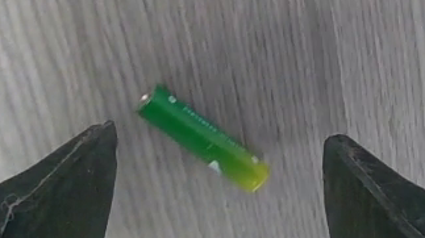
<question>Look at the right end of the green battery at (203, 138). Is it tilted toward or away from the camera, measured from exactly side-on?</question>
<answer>Away</answer>
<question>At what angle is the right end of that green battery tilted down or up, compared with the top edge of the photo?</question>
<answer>36 deg down</answer>
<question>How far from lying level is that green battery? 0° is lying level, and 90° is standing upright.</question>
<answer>4 deg</answer>
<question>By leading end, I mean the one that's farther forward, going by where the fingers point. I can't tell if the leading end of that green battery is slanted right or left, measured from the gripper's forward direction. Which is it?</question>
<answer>Left</answer>
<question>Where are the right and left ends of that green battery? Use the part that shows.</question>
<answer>(263, 183) and (143, 94)</answer>
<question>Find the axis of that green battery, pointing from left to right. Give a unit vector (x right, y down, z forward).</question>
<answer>x=0.78, y=0.58, z=0.23</answer>
